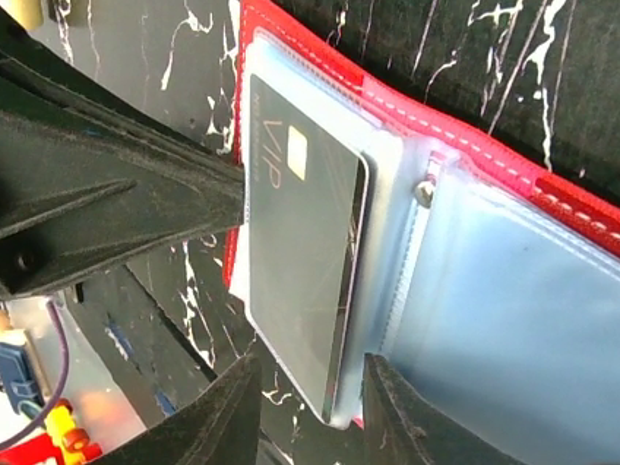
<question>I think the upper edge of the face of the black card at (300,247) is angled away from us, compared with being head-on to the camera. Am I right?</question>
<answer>No.</answer>
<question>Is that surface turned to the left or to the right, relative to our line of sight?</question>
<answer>To the left.</answer>
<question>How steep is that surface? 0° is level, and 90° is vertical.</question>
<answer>6°.</answer>
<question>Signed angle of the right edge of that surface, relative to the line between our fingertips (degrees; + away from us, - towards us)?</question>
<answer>-57</answer>
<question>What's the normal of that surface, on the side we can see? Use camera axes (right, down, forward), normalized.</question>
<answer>x=-0.84, y=0.24, z=-0.48</answer>
